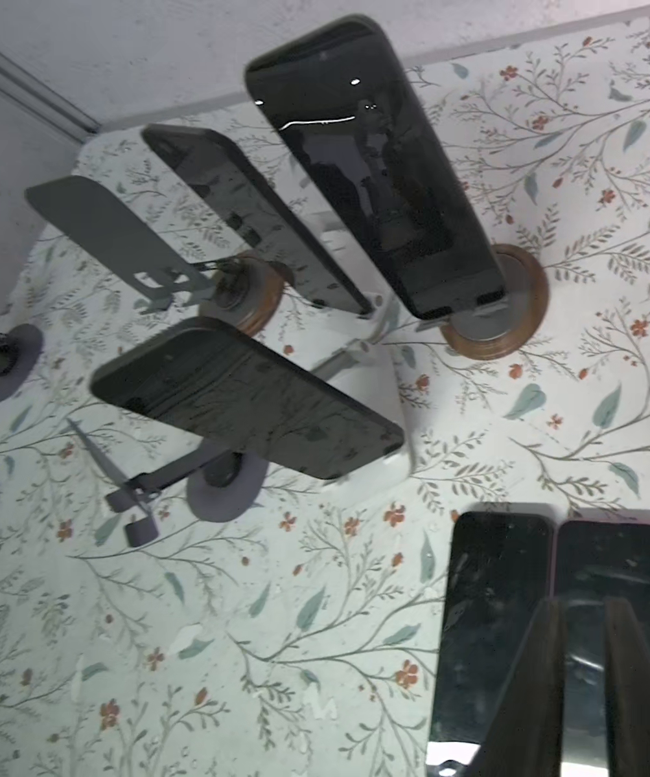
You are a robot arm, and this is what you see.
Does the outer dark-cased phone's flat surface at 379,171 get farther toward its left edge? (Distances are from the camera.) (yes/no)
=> Yes.
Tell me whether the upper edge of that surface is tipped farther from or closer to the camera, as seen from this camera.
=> Closer.
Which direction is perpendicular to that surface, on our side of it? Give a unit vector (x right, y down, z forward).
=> [-0.30, 0.76, -0.57]
